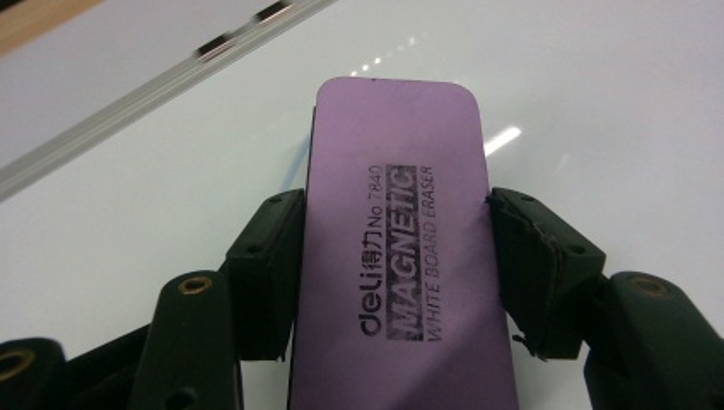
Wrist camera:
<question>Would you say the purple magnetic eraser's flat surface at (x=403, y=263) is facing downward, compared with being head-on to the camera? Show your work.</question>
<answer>Normal (right, down, forward): [0.05, -0.40, -0.92]
Result: nope</answer>
